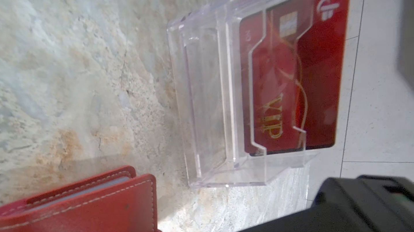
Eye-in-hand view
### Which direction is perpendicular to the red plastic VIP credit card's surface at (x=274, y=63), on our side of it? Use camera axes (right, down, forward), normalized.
x=-0.01, y=0.17, z=-0.99

